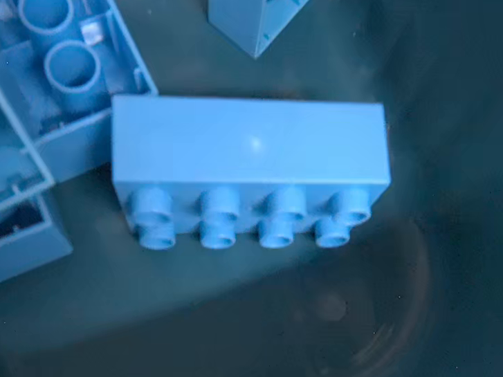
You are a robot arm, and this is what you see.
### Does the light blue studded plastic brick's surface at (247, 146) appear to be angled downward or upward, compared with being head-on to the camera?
Up.

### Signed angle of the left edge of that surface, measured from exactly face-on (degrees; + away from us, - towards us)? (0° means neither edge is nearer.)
-6

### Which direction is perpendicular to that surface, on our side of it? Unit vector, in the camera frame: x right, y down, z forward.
(0.11, -0.39, -0.91)

